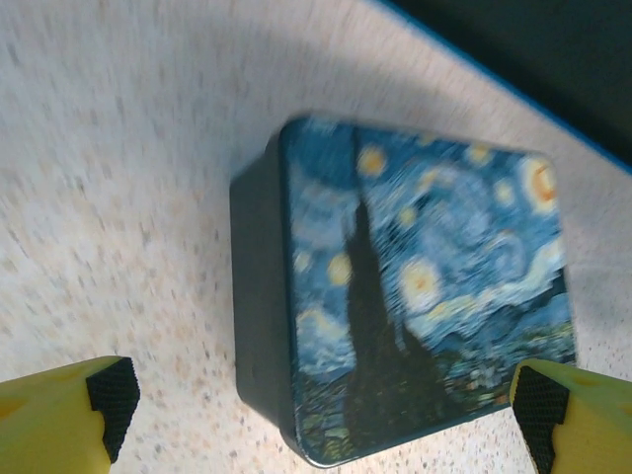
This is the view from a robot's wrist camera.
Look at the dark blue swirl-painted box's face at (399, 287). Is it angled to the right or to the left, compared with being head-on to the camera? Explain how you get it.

Normal (right, down, forward): x=0.47, y=-0.12, z=-0.87
Result: right

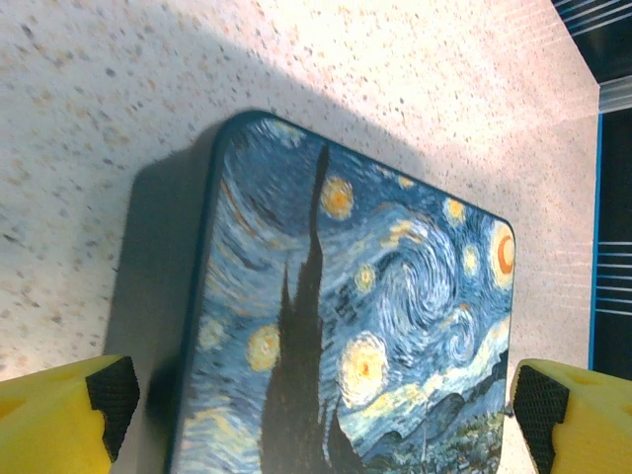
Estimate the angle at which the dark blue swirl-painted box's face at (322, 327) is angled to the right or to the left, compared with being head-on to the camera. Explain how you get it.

Normal (right, down, forward): x=0.66, y=0.00, z=-0.75
Result: 43° right

